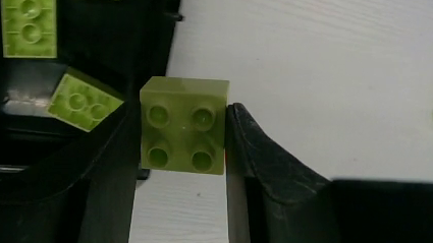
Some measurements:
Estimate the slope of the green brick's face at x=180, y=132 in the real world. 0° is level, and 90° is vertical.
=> 15 degrees
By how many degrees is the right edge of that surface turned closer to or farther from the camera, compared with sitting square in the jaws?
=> Closer by 4 degrees
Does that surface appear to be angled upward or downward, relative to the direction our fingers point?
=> Up
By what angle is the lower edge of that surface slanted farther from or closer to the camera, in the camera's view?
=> Farther by 23 degrees
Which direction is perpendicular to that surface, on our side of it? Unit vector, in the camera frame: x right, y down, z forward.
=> [-0.02, 0.37, -0.93]
